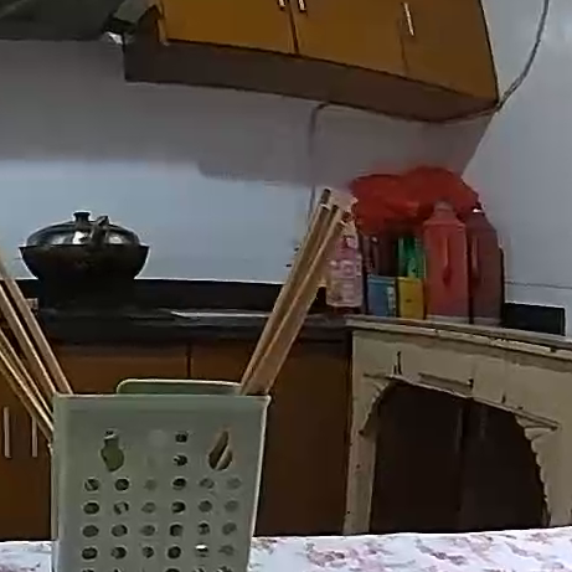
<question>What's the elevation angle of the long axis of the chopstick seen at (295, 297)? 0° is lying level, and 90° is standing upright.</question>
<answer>67°</answer>
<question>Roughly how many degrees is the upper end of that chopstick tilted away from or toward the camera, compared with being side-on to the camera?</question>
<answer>3° away</answer>
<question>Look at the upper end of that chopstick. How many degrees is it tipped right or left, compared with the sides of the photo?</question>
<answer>23° right</answer>
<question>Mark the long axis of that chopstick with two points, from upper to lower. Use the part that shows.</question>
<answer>(336, 197) and (250, 397)</answer>
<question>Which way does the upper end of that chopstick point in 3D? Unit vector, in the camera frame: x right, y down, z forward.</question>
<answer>x=0.43, y=-0.90, z=0.05</answer>
